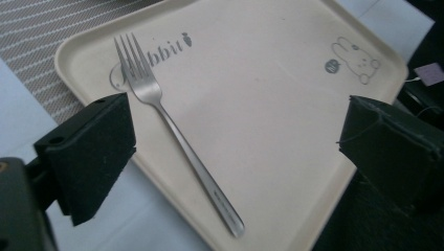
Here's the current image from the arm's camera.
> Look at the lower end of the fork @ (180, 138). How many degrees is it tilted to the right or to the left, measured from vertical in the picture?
right by 33°
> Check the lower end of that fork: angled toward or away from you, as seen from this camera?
toward
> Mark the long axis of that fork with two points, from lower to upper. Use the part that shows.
(243, 233) and (114, 38)
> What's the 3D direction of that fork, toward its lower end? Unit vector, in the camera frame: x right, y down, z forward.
x=0.57, y=0.79, z=-0.21
